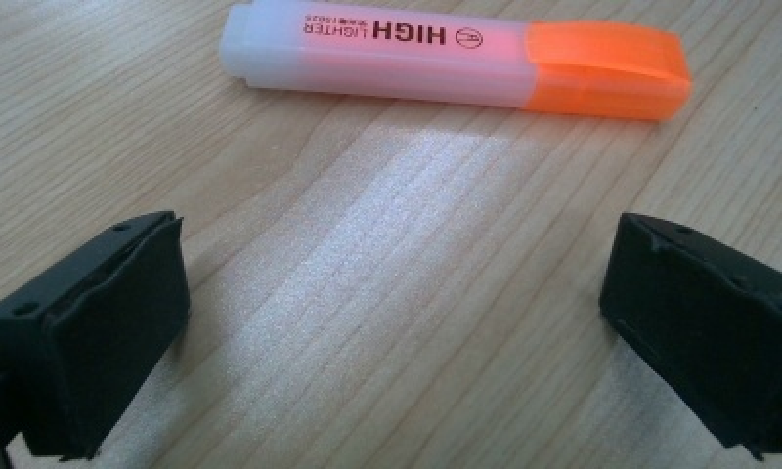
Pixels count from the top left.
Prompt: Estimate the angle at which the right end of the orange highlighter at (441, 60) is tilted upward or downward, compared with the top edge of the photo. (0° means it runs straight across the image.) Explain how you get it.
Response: Ends: right (693, 78); left (219, 45)
Result: 4 degrees down.

